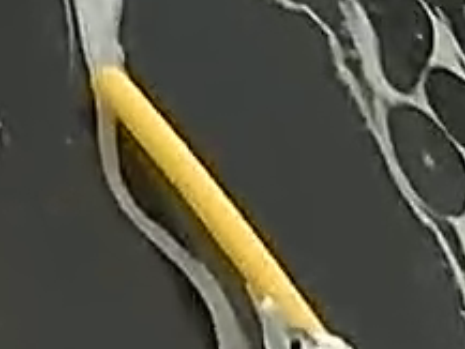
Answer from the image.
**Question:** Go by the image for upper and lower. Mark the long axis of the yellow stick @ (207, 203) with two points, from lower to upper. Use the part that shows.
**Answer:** (312, 341) and (96, 70)

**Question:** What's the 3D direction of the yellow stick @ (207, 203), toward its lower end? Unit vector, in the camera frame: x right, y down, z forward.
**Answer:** (0.57, 0.72, -0.39)

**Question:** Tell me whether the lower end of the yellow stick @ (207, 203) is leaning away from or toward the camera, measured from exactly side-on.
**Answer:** toward

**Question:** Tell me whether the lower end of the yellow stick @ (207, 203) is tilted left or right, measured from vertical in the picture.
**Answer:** right

